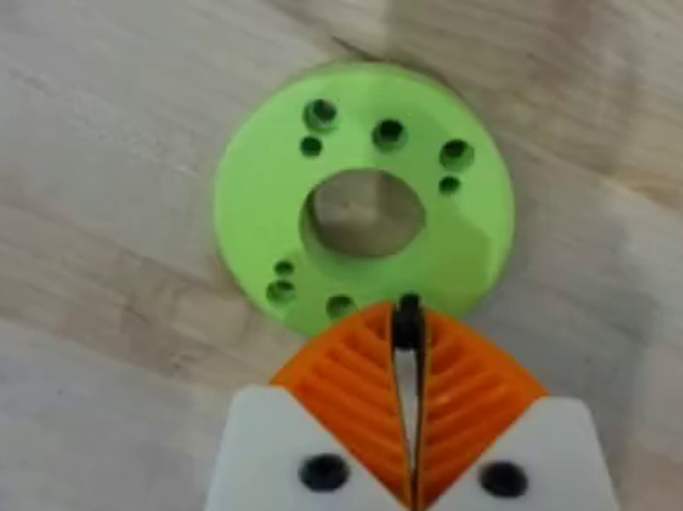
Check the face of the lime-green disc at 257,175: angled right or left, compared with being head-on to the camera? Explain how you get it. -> Normal (right, down, forward): x=-0.07, y=0.44, z=-0.89
Result: left
